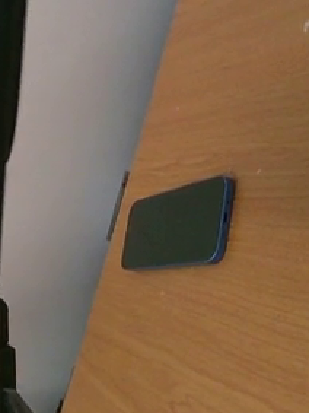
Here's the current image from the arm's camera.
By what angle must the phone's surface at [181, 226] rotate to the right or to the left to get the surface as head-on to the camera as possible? Turn it right by 58°
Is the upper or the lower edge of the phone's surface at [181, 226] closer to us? Lower
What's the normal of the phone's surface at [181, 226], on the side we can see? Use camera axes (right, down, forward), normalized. x=-0.85, y=-0.25, z=-0.47
